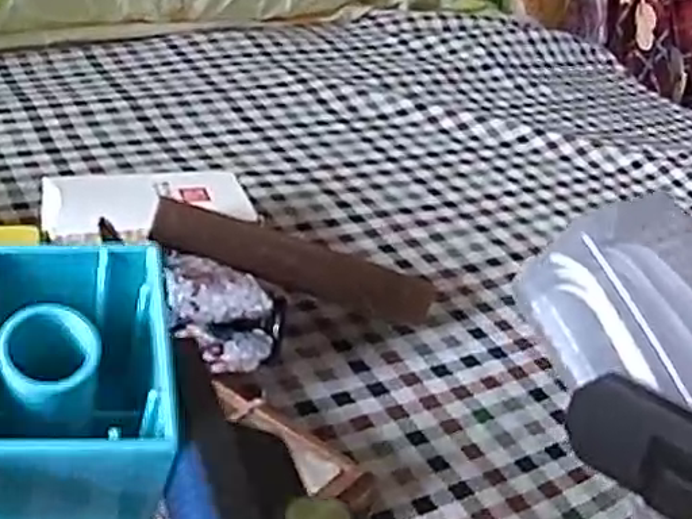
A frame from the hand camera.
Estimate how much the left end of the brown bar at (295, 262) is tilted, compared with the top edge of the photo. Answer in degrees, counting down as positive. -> -18
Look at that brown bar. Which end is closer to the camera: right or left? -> the left end
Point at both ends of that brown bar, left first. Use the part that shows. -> (154, 216) and (434, 309)
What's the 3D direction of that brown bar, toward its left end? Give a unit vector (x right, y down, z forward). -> x=-0.91, y=-0.30, z=-0.29
